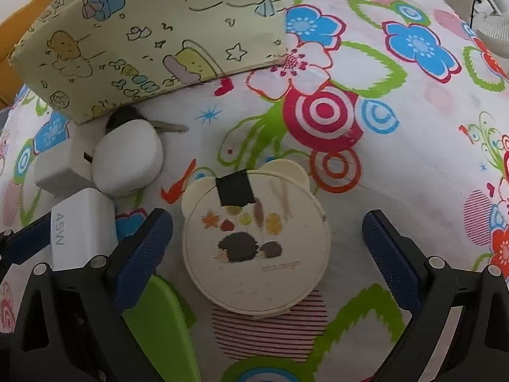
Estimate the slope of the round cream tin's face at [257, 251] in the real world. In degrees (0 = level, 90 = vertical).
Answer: 2°
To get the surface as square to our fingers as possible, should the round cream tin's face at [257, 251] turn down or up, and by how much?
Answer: Turn it 41° down
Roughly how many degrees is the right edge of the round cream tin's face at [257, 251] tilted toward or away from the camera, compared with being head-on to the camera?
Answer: 6° toward
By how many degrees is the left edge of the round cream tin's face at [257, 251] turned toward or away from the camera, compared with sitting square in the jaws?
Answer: 4° away
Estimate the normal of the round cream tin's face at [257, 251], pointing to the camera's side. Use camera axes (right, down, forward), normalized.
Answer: [-0.12, -0.27, -0.96]
